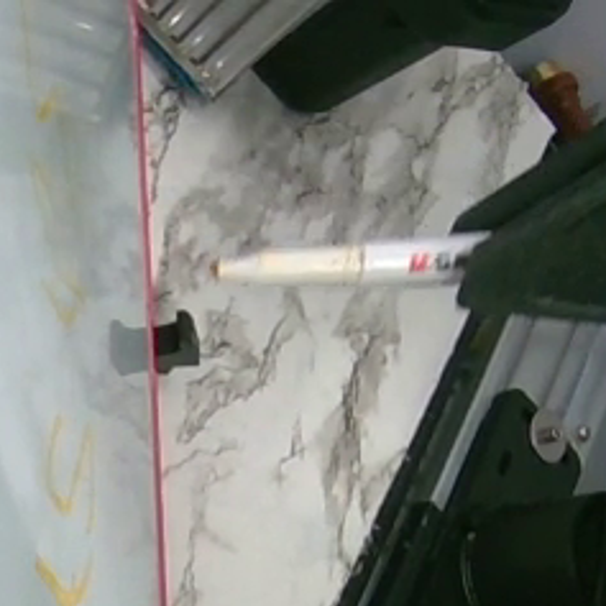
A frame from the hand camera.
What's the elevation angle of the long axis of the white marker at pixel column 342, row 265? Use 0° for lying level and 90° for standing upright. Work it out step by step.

Ends: left column 213, row 270; right column 484, row 259
Axis, right to left (right, down, forward): (-0.99, -0.02, -0.11)
Up: (0.72, -0.29, -0.63)
Result: 40°.

